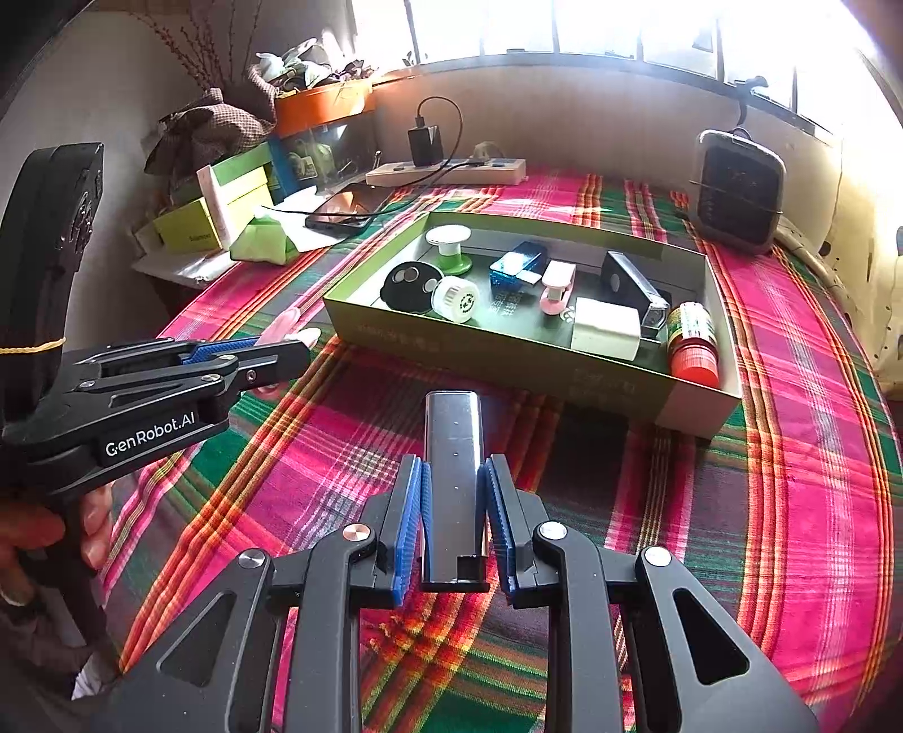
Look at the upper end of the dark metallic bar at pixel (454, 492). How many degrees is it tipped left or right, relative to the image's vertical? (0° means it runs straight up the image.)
Right by 1°
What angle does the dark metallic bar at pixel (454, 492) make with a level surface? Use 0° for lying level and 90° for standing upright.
1°
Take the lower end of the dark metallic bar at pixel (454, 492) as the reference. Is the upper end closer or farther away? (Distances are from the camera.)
Farther away
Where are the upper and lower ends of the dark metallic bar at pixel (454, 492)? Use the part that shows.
(455, 390) and (453, 592)
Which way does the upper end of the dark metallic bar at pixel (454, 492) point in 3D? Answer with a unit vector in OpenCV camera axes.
x=0.01, y=-0.71, z=0.71
